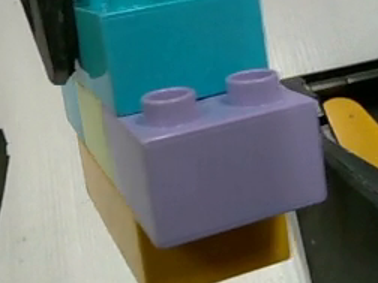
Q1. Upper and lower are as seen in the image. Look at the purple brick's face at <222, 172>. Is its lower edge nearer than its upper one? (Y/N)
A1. N

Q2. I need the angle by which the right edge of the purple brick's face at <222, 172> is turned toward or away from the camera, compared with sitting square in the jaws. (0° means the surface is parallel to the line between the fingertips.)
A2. Away from the camera by 17°

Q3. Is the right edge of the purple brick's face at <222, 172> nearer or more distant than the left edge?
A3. More distant

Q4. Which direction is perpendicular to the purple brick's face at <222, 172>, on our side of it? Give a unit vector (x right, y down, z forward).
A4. (0.34, 0.26, -0.90)

